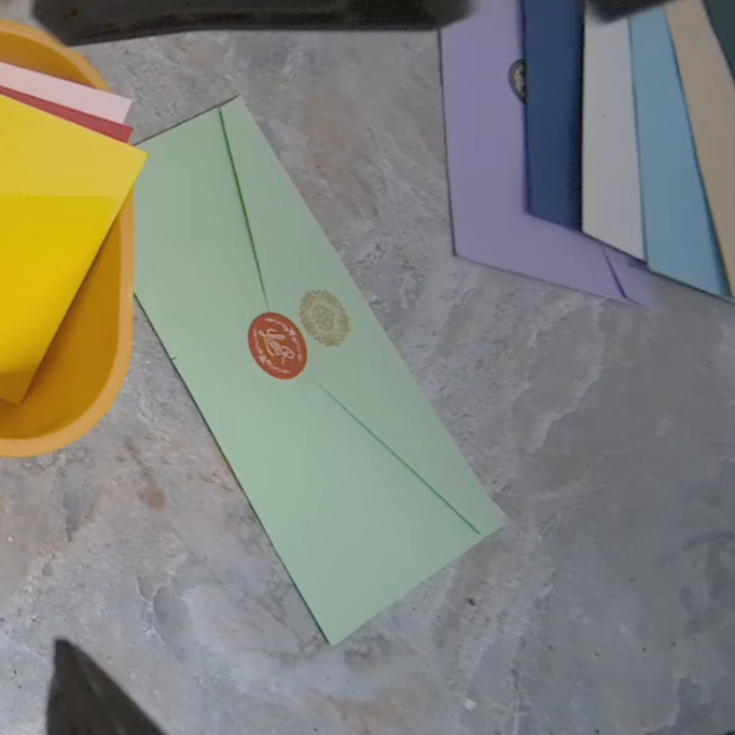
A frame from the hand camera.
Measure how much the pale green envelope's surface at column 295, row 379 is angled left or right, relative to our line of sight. 42° right.
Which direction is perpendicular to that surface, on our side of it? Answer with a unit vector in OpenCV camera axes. [0.70, -0.17, -0.69]
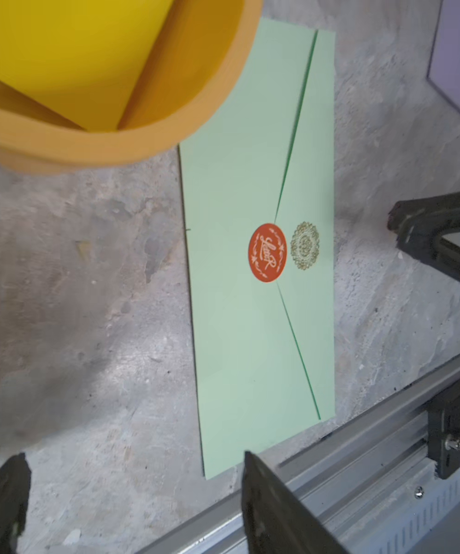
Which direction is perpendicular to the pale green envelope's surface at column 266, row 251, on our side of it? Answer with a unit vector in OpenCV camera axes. [0.66, 0.10, -0.75]
